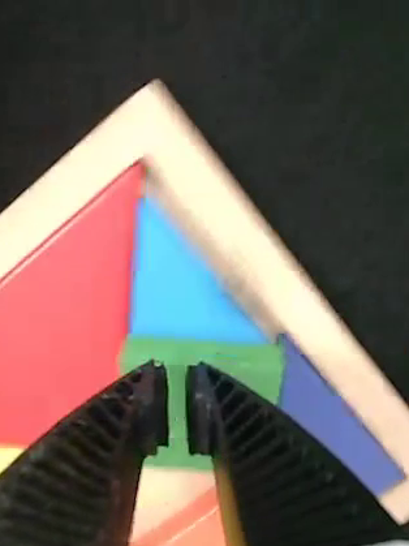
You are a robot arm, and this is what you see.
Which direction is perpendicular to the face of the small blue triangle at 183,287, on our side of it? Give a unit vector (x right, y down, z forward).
[0.03, 0.26, -0.97]
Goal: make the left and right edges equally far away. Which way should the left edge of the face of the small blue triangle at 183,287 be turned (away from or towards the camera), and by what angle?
0 degrees
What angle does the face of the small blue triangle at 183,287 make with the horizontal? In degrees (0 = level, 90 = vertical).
1 degree
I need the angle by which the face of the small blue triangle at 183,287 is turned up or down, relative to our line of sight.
down by 16 degrees
